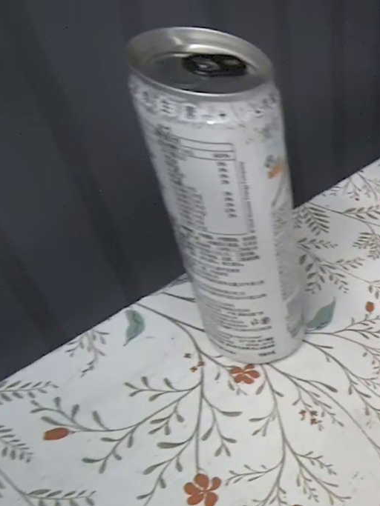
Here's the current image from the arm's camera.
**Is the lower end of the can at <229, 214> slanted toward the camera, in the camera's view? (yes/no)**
no

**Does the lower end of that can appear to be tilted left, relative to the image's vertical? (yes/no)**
no

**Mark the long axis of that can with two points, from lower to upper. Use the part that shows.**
<263, 362> and <187, 26>

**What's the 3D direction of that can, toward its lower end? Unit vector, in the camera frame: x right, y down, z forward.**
(0.18, 0.80, 0.57)

